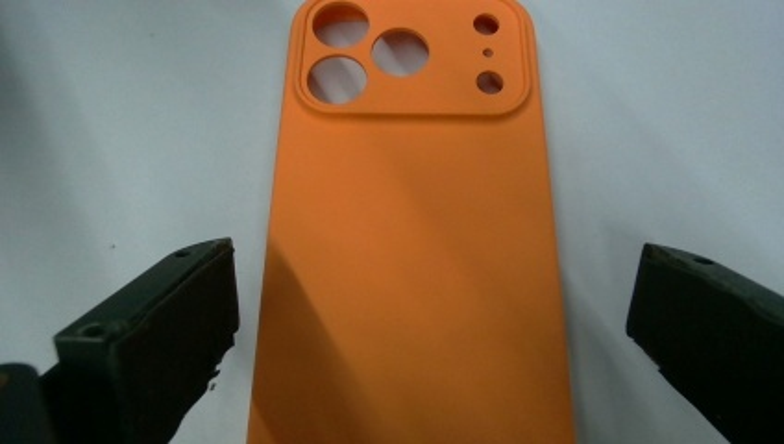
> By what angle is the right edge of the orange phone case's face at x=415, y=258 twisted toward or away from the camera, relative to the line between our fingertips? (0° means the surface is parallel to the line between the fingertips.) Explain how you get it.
Normal (right, down, forward): (-0.02, -0.26, -0.97)
Line between the fingertips: (1.00, 0.01, 0.01)
Result: 2° toward
